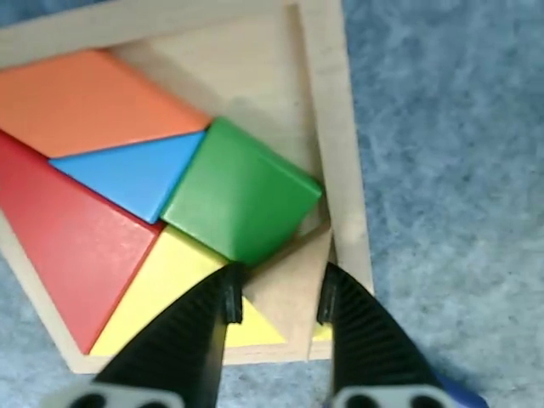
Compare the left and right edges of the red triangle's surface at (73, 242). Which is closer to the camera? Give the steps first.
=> Normal (right, down, forward): (-0.13, 0.43, -0.89)
Result: right
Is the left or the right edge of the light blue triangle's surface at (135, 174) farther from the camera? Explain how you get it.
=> Normal (right, down, forward): (-0.12, 0.43, -0.90)
Result: left
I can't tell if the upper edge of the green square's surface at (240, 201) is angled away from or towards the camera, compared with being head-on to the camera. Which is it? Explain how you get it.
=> Normal (right, down, forward): (-0.09, 0.44, -0.89)
Result: towards
